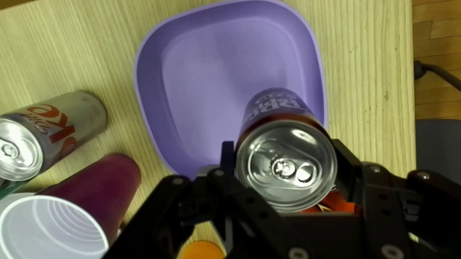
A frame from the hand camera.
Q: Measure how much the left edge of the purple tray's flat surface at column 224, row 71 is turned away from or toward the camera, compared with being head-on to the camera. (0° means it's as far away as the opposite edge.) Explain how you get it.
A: Normal (right, down, forward): [-0.06, 0.31, -0.95]
Result: away by 5°
